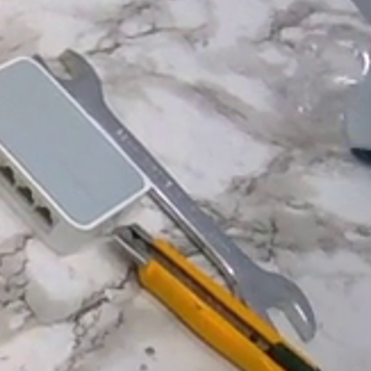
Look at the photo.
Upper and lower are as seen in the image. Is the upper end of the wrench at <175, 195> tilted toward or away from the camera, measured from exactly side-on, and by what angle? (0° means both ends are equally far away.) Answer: Away from the camera by 10°
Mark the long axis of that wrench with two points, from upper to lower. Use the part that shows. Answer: <45, 47> and <304, 343>
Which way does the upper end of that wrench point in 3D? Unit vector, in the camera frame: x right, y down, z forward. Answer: x=-0.66, y=-0.74, z=0.16
